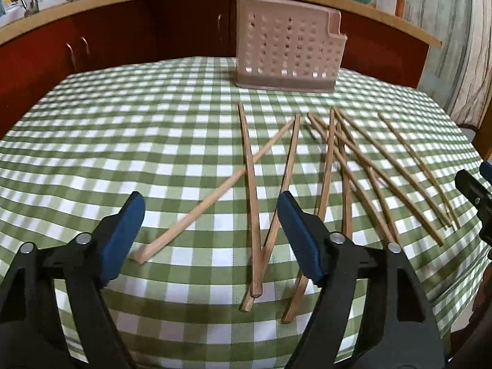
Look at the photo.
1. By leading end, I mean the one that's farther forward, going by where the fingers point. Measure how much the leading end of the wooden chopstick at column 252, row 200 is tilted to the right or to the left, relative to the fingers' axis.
Right by 3°
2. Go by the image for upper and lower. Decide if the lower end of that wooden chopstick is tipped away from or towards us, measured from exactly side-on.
Towards
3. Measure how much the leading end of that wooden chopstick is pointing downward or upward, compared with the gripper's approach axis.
Up by 24°
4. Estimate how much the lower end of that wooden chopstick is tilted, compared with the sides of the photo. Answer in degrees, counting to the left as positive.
-5
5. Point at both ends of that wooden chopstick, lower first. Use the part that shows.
column 258, row 297 and column 241, row 101
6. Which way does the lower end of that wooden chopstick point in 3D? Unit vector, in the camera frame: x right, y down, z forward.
(0.06, 0.78, -0.62)
